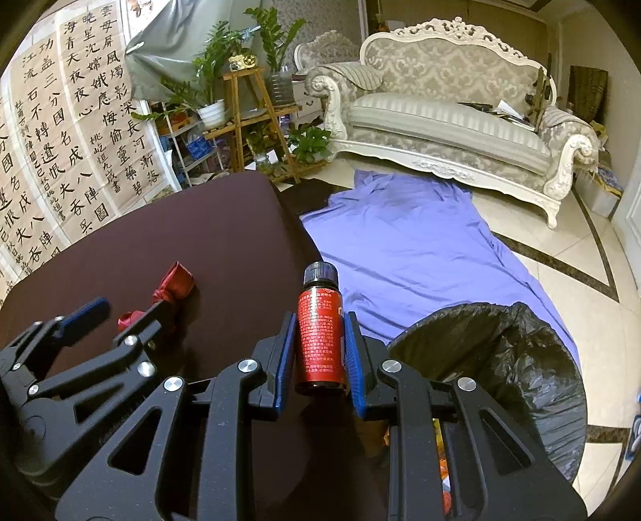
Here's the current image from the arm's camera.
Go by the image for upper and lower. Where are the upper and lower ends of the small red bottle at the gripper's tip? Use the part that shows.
<321, 261> and <320, 393>
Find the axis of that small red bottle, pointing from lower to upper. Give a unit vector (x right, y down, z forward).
(0.01, -0.72, 0.69)
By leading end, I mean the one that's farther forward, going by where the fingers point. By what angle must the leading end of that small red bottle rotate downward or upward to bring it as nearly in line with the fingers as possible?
turn it downward by 31 degrees
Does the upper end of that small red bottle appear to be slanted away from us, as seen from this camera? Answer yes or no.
yes
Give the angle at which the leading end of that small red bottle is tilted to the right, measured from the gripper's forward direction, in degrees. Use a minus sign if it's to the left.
0
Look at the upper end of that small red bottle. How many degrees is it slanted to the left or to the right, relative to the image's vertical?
0 degrees
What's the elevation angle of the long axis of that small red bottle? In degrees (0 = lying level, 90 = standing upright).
1 degree
